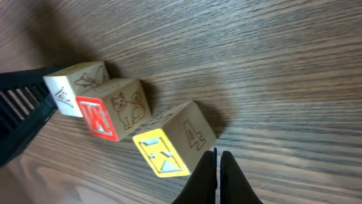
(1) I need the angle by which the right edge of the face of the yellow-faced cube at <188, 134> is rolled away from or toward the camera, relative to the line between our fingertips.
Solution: away by 49 degrees
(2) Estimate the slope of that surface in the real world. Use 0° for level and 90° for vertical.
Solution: 90 degrees
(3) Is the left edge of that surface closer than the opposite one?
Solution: yes
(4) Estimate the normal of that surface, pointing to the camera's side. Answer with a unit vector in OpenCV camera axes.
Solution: [0.65, -0.22, -0.73]
